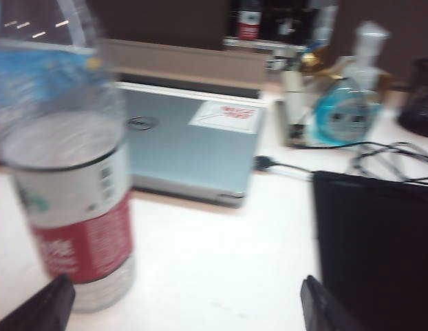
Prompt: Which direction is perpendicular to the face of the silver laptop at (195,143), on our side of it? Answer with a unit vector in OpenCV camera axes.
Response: (0.05, -0.83, -0.56)

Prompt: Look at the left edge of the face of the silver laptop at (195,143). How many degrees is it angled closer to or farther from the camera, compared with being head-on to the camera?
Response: Closer to the camera by 2 degrees.

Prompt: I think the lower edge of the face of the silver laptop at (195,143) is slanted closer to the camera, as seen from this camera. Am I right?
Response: Yes.

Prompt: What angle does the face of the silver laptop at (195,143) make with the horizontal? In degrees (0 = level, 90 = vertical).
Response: 0 degrees.

